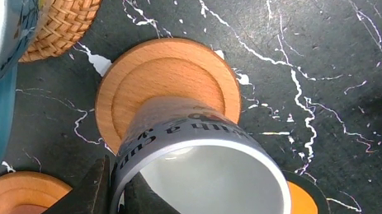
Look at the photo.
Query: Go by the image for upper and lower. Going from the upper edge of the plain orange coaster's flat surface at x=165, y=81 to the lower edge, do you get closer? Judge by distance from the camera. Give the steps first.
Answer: Normal (right, down, forward): x=0.13, y=0.39, z=-0.91
Result: no
